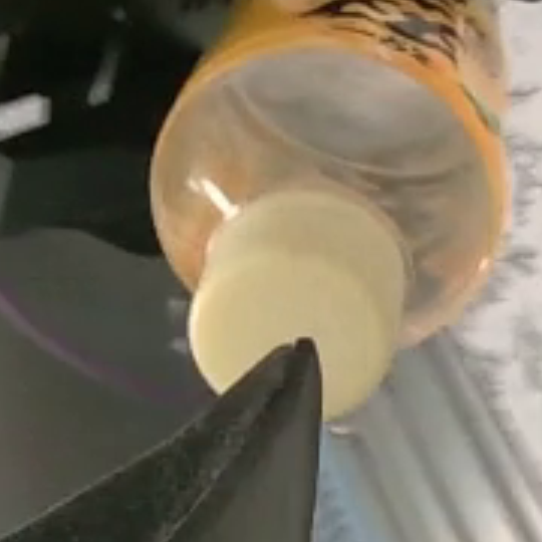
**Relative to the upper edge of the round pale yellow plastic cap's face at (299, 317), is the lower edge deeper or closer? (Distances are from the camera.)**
deeper

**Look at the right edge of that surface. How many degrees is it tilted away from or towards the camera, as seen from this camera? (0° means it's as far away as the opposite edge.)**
8 degrees towards the camera

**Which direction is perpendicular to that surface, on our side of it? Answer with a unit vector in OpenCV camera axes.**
(-0.15, 0.41, -0.90)

